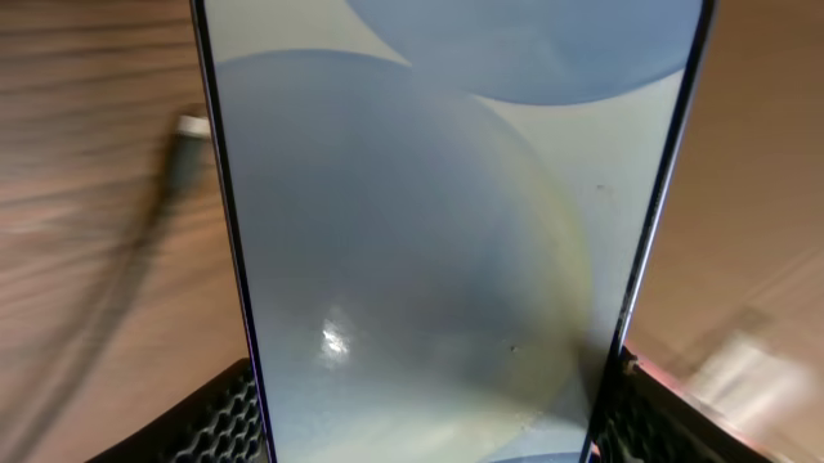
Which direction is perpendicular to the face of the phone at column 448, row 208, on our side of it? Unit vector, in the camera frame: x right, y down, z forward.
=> x=0.01, y=0.37, z=-0.93
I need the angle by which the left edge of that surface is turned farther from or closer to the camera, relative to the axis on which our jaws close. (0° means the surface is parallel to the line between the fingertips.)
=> Closer to the camera by 1 deg.
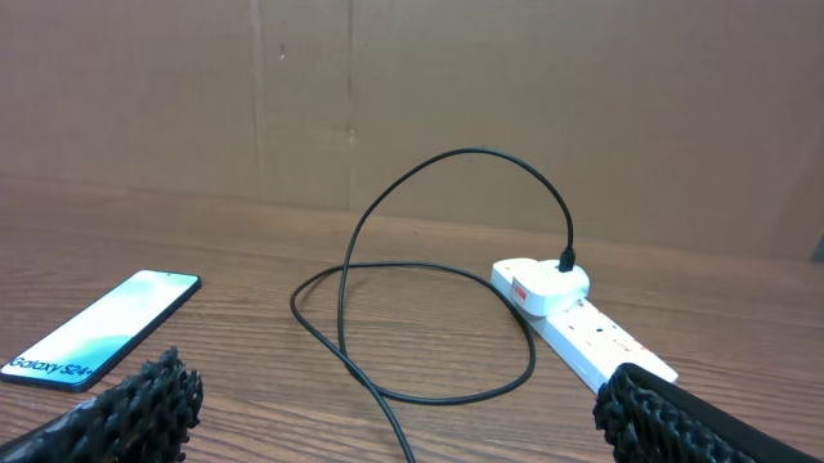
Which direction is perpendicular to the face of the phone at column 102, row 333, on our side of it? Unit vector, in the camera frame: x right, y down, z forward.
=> x=0.04, y=-0.90, z=-0.43
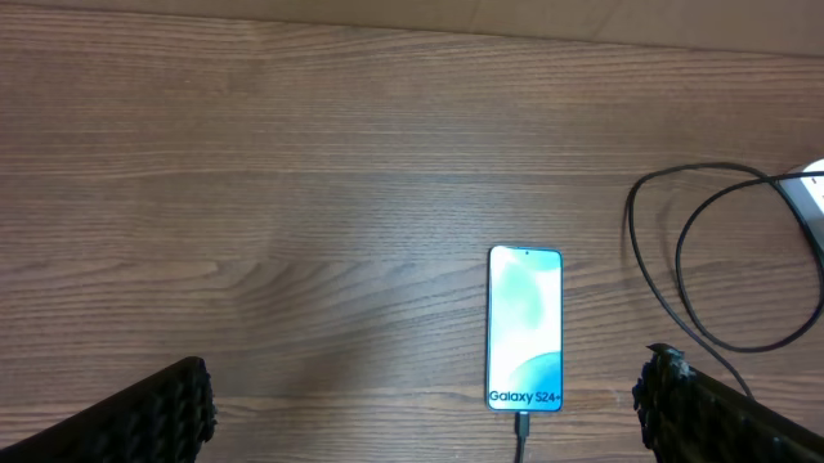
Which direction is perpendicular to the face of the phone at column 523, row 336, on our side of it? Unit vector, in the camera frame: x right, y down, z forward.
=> x=0.10, y=-0.16, z=-0.98
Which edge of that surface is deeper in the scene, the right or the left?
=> The right edge.
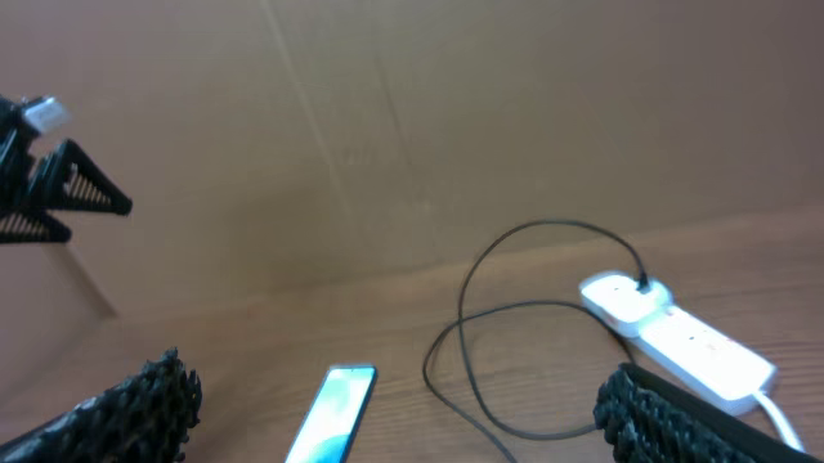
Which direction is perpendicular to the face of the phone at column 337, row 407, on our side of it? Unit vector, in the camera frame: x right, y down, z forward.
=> x=-0.32, y=-0.84, z=-0.44
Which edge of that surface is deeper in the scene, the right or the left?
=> The left edge.
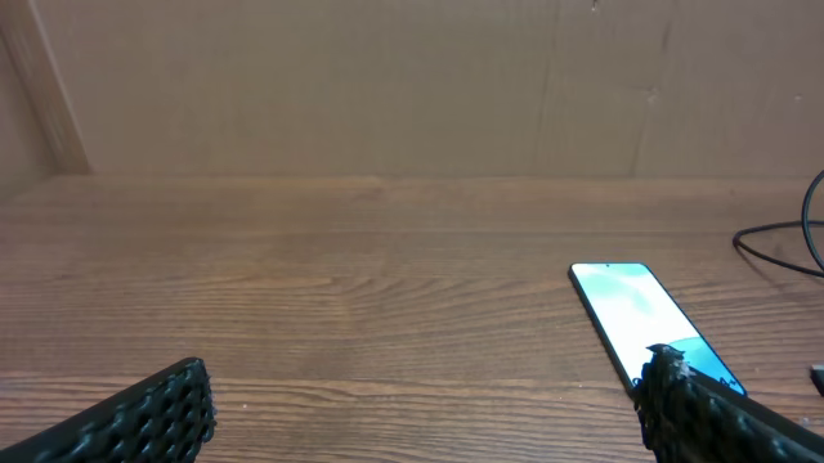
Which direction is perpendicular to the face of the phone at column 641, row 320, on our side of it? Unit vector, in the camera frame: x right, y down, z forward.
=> x=-0.03, y=-0.86, z=-0.51
